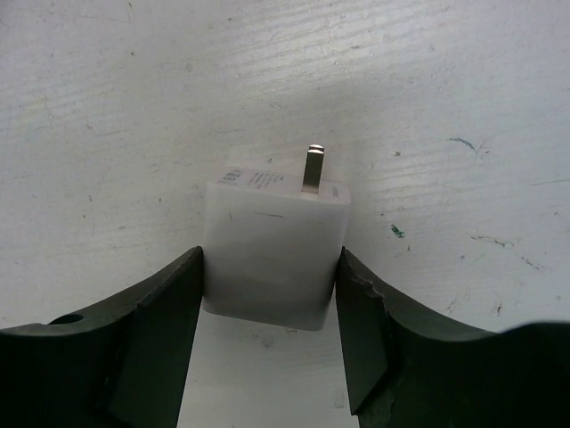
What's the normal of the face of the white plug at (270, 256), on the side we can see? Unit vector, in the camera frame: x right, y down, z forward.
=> [-0.10, 0.32, -0.94]
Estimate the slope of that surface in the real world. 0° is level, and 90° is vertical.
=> 1°
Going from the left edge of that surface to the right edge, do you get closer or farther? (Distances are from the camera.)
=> closer
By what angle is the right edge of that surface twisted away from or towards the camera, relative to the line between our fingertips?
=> 6° towards
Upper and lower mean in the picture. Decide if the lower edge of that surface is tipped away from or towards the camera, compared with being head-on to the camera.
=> away
